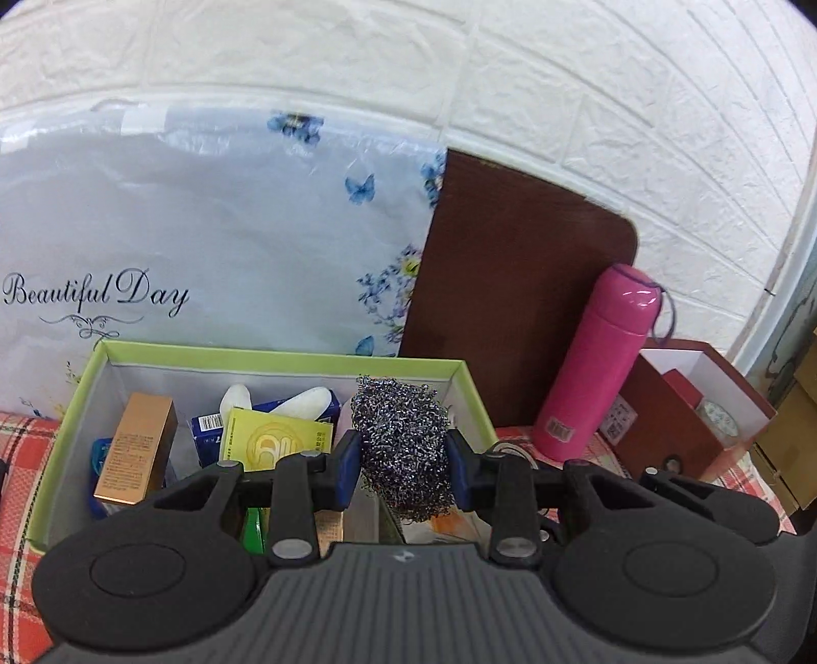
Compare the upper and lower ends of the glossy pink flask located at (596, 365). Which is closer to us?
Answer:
the upper end
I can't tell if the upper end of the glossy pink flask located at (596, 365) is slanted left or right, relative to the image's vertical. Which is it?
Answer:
right
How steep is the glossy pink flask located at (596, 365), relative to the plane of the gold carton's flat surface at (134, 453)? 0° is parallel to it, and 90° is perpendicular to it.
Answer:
83°
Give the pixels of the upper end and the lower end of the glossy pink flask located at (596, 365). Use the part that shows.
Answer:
(636, 268) and (548, 458)
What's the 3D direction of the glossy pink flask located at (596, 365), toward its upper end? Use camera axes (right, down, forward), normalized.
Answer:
(0.18, -0.87, -0.46)
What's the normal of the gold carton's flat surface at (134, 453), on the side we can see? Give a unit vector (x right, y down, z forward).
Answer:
(0.25, -0.81, -0.53)
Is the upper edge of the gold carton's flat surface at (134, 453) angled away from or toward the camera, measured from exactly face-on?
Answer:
away from the camera
